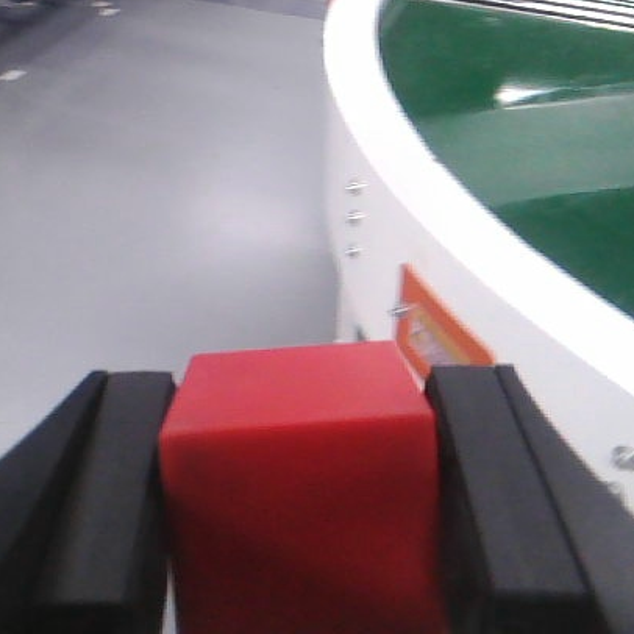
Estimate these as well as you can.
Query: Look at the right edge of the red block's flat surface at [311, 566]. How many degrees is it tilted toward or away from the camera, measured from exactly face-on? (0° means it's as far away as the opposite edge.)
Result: Toward the camera by 1 deg.
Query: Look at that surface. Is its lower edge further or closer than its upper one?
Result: Further.
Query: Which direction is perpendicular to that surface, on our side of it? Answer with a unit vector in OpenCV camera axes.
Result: (-0.01, 0.32, -0.95)
